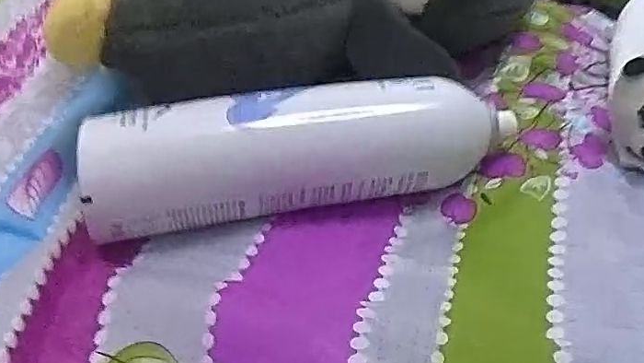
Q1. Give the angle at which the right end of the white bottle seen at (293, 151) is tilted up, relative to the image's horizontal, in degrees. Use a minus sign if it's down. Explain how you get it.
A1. Ends: right (516, 122); left (78, 192)
Result: 9

